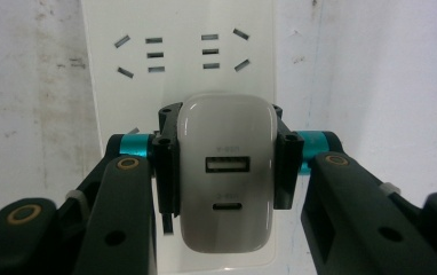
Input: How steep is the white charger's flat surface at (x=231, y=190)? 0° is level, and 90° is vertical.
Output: 2 degrees
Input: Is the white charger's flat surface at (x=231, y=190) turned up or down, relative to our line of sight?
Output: down
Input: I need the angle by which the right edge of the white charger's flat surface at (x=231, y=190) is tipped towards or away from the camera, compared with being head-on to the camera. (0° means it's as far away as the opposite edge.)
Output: away by 8 degrees
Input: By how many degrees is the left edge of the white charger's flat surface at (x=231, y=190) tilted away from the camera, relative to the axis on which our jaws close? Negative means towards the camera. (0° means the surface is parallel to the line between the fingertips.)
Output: 0
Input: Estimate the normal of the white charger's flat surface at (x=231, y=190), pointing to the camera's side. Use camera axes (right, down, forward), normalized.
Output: [0.08, 0.16, -0.98]
